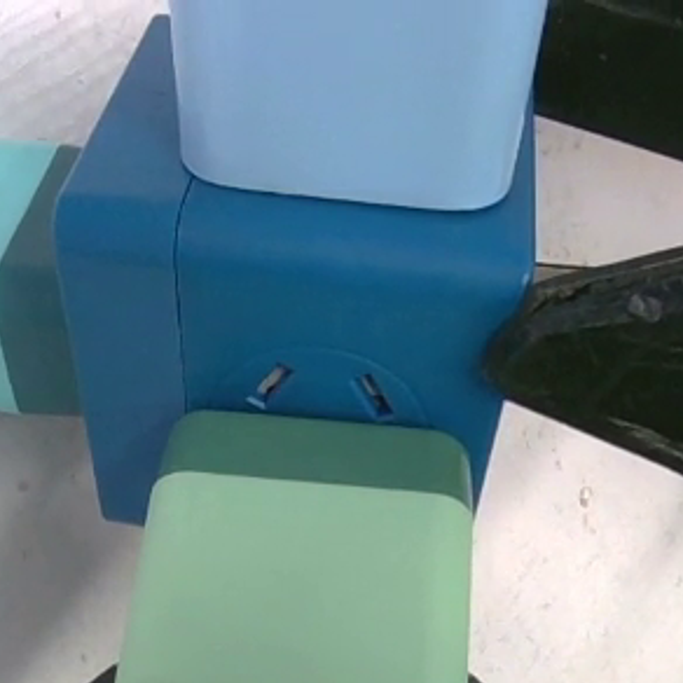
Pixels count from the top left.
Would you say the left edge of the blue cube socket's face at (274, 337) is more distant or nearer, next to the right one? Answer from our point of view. More distant.
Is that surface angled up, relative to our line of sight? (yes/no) No.
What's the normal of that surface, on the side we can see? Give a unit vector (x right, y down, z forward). x=-0.07, y=0.63, z=-0.78
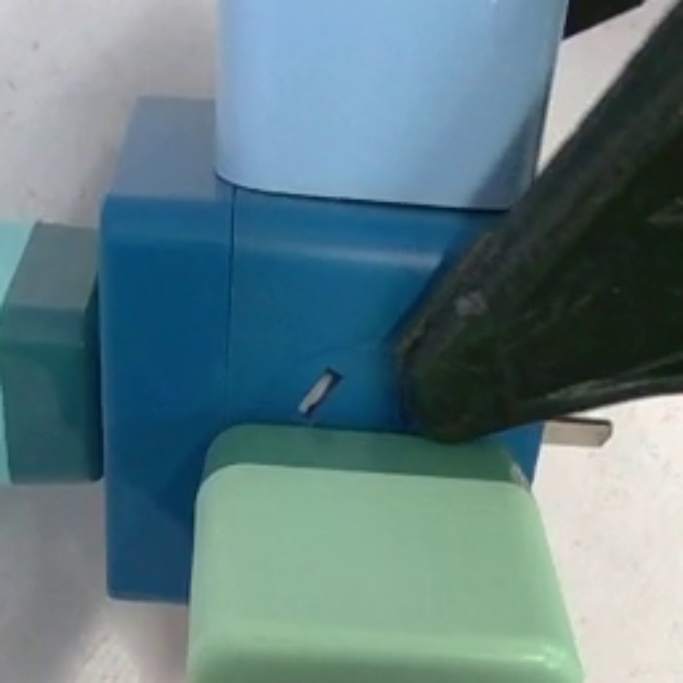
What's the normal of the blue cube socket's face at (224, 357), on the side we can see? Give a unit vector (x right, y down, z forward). x=-0.07, y=0.38, z=-0.92
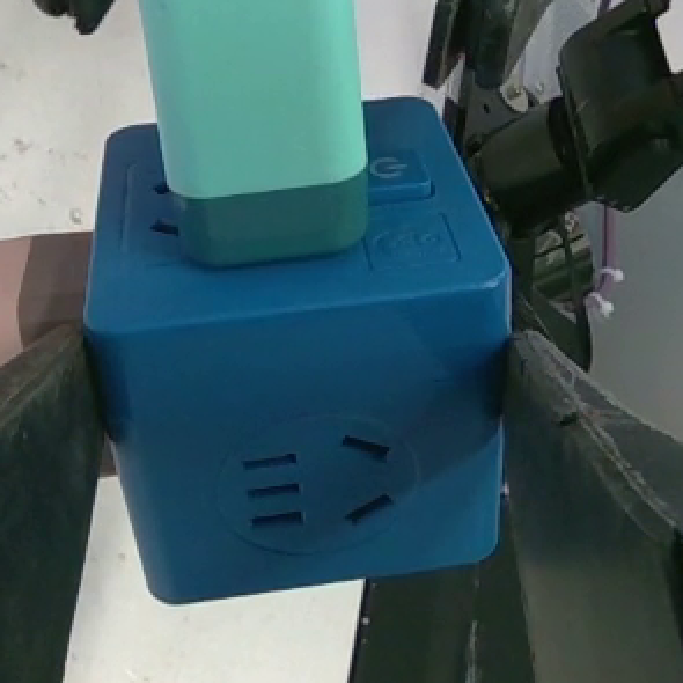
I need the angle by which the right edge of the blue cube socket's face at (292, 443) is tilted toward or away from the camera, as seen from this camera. Away by 6 degrees.
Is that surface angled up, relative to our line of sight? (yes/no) No.
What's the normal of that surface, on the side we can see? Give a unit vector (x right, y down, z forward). x=0.12, y=0.56, z=-0.82
